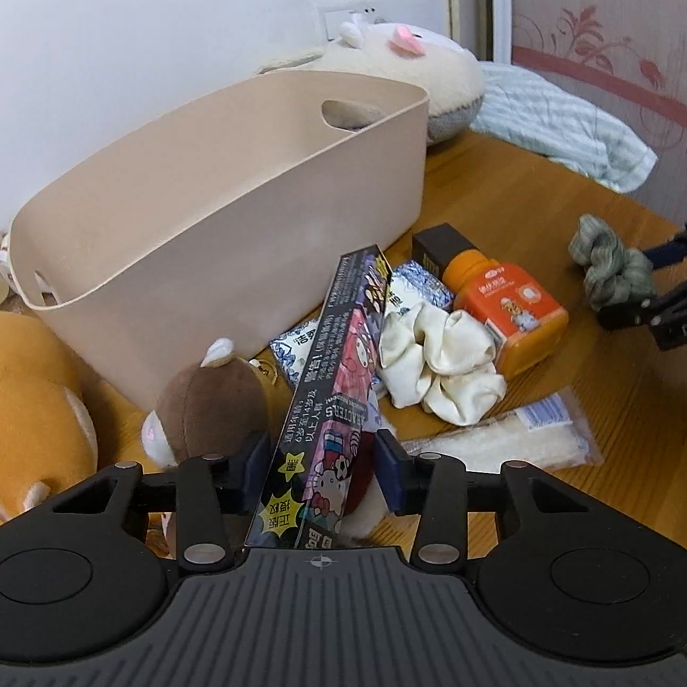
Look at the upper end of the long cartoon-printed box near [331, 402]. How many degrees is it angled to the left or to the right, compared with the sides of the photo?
14 deg right
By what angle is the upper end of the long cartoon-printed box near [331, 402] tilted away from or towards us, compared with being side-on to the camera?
40 deg away
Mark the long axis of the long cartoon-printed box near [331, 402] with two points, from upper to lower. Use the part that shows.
[369, 244] and [290, 559]
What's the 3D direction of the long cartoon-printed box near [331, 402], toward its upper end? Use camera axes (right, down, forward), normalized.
(0.18, -0.73, 0.66)
